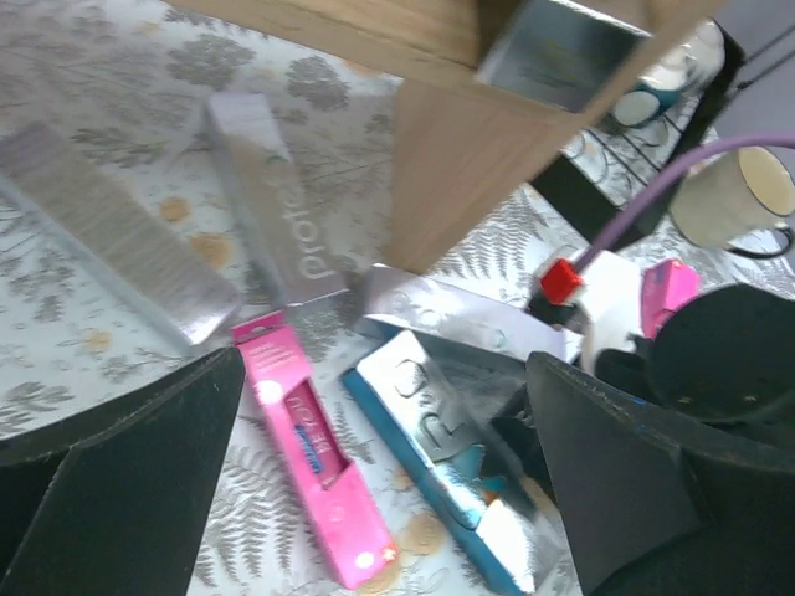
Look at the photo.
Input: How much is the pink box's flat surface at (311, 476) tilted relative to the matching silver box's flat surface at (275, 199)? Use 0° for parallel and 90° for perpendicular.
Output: 1°.
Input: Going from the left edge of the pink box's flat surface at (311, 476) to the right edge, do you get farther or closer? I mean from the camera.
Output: Farther.
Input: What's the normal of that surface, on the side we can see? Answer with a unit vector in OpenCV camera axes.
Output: x=0.37, y=-0.34, z=-0.87
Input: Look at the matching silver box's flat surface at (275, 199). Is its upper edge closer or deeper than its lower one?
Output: Deeper.
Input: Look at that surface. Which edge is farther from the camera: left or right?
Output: Right.
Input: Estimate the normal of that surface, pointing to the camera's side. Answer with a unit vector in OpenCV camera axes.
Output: x=0.36, y=-0.33, z=-0.87
